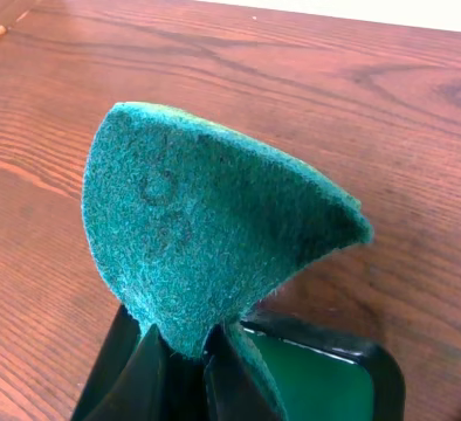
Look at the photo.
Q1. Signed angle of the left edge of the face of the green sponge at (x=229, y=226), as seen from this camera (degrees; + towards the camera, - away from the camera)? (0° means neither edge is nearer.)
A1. 4

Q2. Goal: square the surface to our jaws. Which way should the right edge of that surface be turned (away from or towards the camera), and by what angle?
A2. Turn it away from the camera by 2 degrees.

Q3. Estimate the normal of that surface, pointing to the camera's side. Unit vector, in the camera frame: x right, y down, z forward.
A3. [0.08, -0.02, -1.00]

